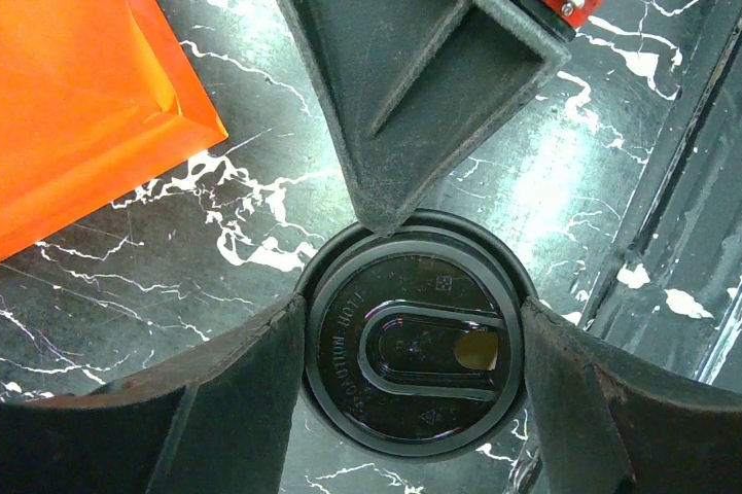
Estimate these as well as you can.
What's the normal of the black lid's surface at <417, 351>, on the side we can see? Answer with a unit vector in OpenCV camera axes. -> (-0.13, 0.15, -0.98)
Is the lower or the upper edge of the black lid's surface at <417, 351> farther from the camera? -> the lower edge
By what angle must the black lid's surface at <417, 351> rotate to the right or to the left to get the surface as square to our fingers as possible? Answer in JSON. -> {"turn": "right", "degrees": 2}
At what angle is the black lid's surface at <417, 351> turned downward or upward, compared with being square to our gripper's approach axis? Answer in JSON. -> {"direction": "up", "degrees": 41}
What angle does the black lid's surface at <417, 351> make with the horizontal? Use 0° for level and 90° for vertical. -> 4 deg
